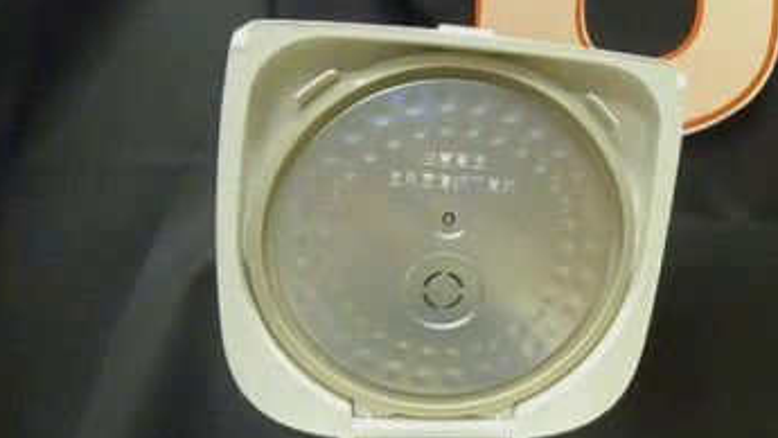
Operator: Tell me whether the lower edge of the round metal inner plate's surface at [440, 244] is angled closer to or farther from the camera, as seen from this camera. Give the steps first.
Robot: Normal (right, down, forward): [0.07, 0.21, -0.98]
Result: farther
